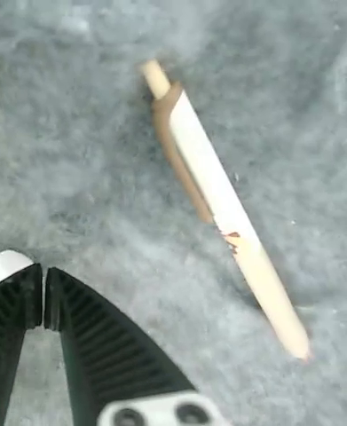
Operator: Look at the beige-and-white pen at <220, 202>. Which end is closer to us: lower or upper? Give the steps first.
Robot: Ends: upper <143, 63>; lower <306, 358>
Axis, lower to upper (right, down, forward): (-0.44, -0.73, -0.53)
Result: The upper end.
